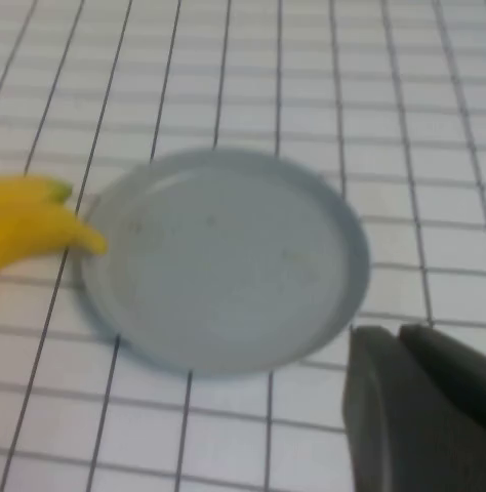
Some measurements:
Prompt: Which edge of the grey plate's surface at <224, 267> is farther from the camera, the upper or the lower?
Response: The upper edge

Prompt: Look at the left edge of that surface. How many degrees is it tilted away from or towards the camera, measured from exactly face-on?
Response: Towards the camera by 1 deg

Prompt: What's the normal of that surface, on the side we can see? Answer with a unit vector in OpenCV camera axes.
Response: (0.03, -0.57, -0.82)

